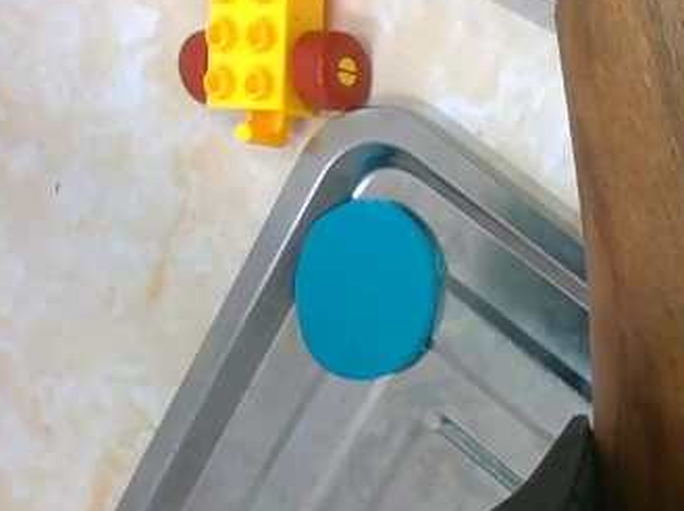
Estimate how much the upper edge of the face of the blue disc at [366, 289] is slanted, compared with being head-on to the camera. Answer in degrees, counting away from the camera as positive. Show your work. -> Normal (right, down, forward): [-0.60, 0.02, -0.80]
Result: -4
